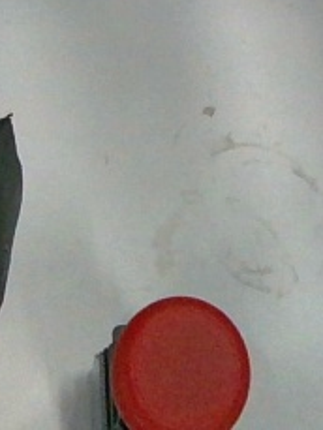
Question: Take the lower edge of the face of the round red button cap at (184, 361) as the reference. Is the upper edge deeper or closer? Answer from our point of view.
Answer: deeper

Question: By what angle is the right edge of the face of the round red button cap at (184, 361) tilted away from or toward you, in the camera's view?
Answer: 14° away from me

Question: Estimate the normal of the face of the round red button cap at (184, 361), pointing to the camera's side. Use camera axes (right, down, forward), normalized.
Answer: (0.21, -0.37, -0.90)

